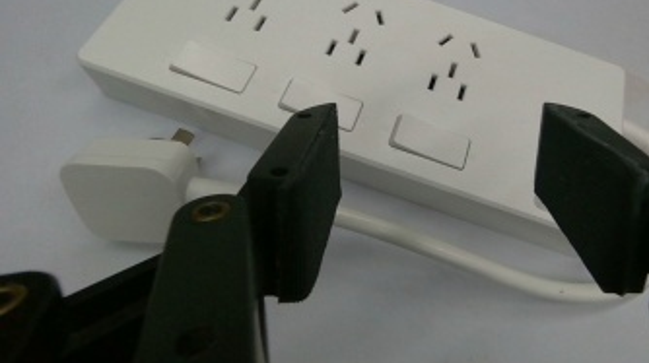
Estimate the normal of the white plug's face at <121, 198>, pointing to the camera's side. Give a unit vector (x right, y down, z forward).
[-0.17, 0.67, -0.73]

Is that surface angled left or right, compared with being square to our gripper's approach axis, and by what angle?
1 deg left

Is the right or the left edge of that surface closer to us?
right

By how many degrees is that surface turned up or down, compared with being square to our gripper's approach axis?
18 deg down

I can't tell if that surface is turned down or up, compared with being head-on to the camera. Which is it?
down

